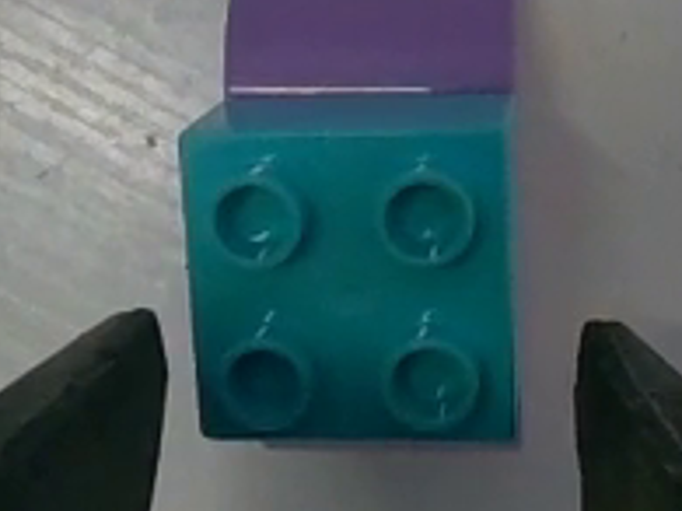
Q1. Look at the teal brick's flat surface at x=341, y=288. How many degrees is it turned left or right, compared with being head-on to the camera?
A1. Left by 8°

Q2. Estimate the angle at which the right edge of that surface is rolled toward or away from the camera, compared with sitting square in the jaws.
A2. Toward the camera by 4°

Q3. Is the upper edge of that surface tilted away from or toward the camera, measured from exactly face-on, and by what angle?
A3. Toward the camera by 17°

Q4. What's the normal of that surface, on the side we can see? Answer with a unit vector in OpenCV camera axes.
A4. [-0.13, 0.27, -0.96]

